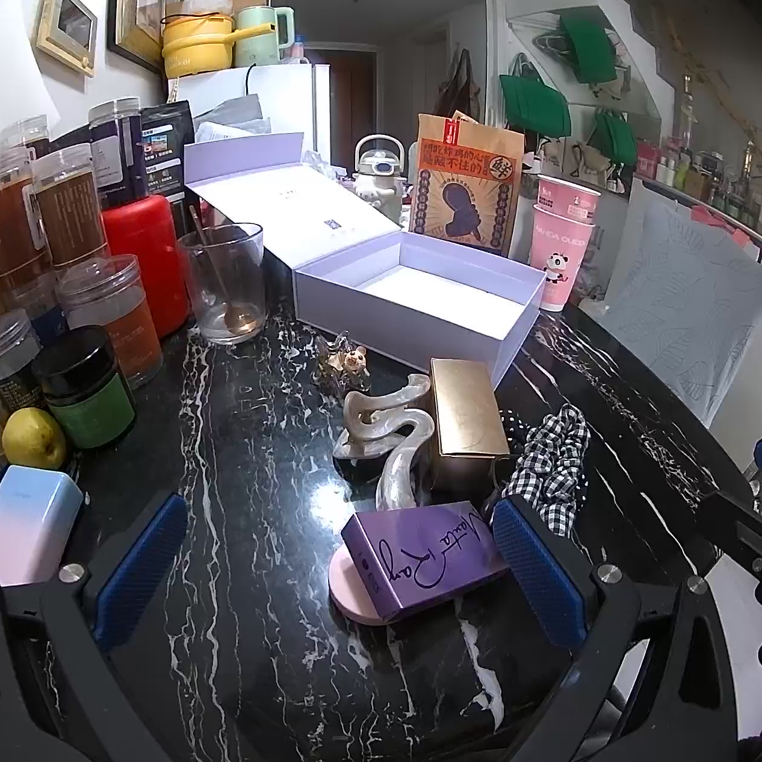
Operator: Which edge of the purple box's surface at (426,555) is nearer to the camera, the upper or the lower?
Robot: Lower.
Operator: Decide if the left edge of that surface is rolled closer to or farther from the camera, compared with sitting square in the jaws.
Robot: Closer.
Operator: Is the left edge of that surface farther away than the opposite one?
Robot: Nope.
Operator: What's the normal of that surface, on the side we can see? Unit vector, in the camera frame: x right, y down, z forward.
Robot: (0.47, -0.79, -0.40)
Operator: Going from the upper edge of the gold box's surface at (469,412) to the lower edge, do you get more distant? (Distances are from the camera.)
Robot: Nope.
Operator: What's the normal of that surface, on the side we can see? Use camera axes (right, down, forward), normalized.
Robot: (0.04, -0.79, -0.61)
